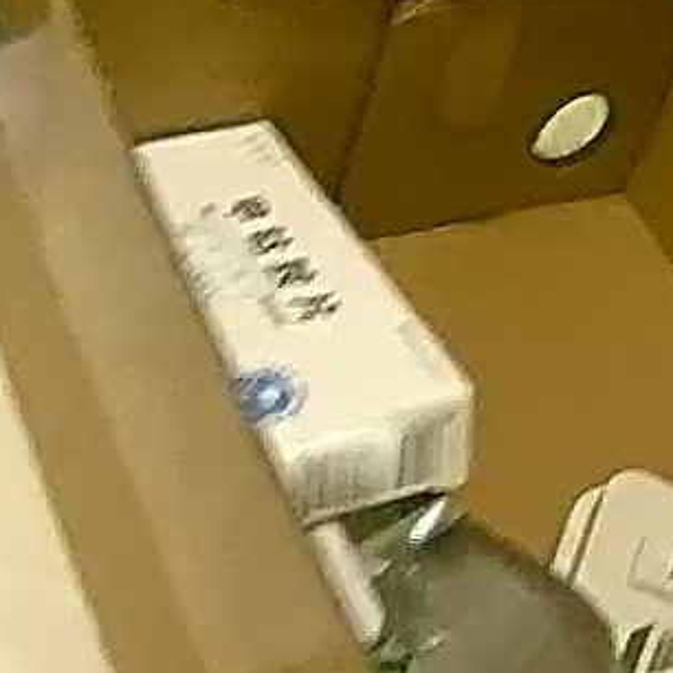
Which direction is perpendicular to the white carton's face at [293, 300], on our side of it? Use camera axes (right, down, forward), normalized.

[0.08, -0.80, -0.59]

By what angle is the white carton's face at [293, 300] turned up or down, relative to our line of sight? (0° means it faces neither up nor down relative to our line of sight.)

up by 55°

